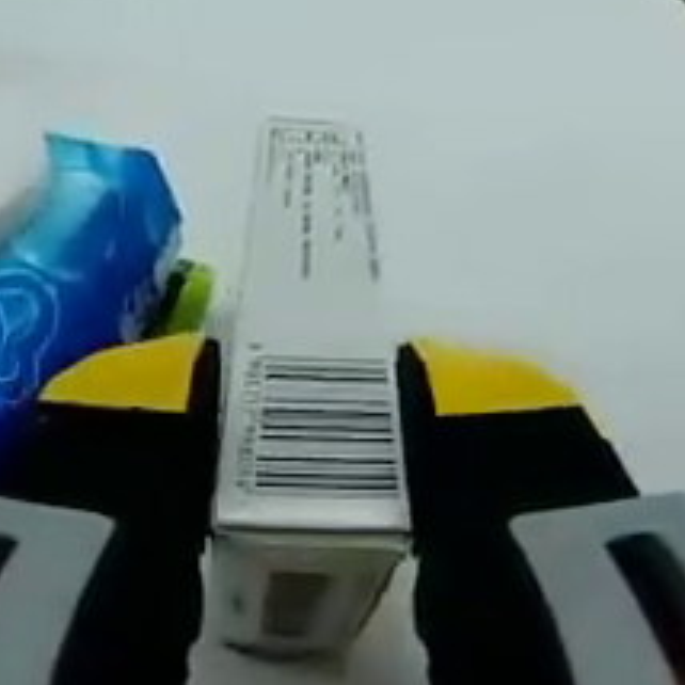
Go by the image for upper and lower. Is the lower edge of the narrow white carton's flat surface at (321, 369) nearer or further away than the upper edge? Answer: nearer
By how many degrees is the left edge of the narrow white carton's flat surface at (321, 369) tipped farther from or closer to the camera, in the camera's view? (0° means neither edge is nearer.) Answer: 6 degrees closer
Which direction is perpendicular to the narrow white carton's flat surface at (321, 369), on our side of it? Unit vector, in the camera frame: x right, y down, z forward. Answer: (0.09, -0.68, -0.73)
